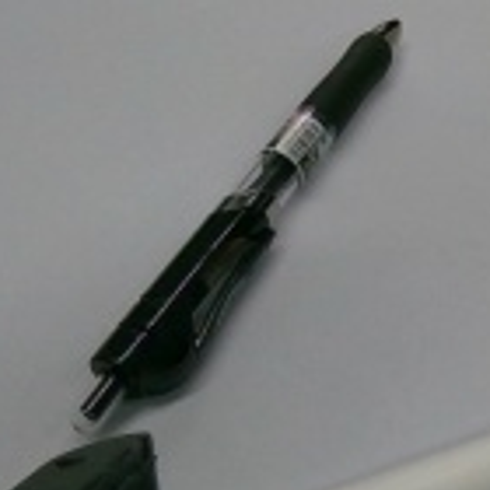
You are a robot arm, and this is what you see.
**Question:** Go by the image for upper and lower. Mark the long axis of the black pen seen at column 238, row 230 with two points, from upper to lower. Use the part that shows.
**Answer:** column 394, row 20 and column 89, row 435

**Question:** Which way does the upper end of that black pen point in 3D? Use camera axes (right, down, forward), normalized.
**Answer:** [0.47, -0.64, 0.61]

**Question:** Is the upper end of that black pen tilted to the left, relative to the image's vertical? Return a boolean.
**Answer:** false

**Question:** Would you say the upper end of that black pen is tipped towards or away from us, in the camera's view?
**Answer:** away

